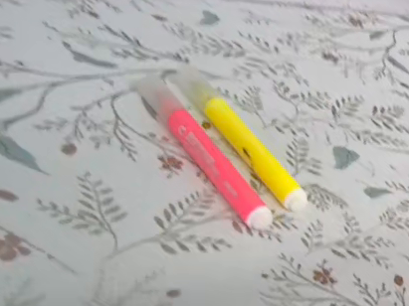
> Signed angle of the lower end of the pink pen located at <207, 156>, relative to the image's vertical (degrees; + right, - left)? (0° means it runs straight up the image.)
39
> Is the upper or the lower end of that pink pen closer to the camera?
The lower end
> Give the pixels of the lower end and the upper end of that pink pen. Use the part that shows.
<265, 226> and <143, 78>
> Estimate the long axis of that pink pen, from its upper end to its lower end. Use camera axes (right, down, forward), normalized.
x=0.41, y=0.57, z=-0.71
